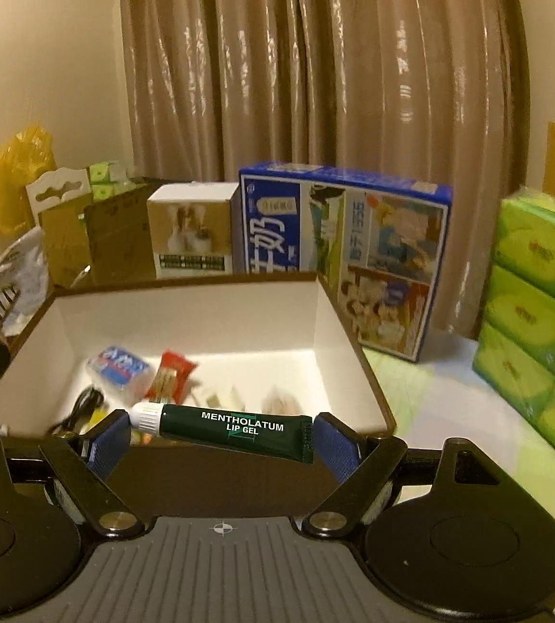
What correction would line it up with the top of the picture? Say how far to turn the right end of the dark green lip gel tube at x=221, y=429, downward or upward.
turn it 8° up
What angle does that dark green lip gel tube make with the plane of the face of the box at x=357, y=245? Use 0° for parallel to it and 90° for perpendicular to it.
30°
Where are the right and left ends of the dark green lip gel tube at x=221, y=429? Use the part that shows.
x=315, y=439 and x=128, y=414
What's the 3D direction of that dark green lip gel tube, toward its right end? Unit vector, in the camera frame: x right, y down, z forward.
[0.99, 0.13, 0.11]
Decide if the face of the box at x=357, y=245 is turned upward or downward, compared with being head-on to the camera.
down
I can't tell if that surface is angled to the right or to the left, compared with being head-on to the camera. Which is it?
left
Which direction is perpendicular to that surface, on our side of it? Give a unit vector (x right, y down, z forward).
[-0.48, 0.46, -0.75]
